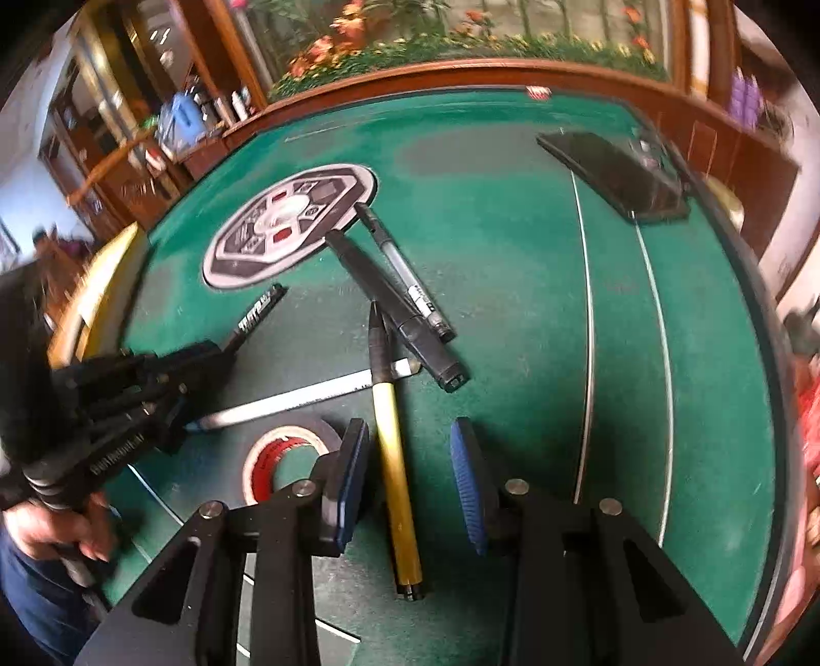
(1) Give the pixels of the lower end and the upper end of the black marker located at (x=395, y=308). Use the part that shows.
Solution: (x=460, y=387) and (x=329, y=230)
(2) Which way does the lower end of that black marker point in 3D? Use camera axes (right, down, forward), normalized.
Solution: [0.51, 0.63, -0.58]
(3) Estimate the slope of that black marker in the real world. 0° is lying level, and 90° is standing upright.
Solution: 0°
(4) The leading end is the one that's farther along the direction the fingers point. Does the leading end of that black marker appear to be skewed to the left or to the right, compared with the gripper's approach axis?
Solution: Left
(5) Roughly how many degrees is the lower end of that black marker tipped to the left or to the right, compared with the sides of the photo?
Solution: Right by 40°
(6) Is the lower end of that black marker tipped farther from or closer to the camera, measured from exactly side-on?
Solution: Closer
